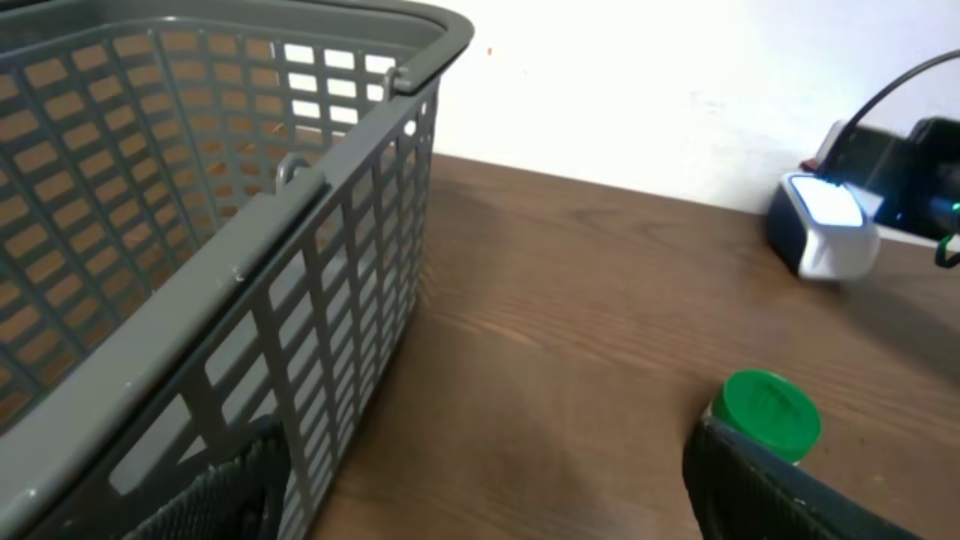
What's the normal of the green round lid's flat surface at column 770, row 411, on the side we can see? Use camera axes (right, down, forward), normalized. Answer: (0.02, -0.72, -0.69)
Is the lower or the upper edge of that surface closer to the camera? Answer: Lower.
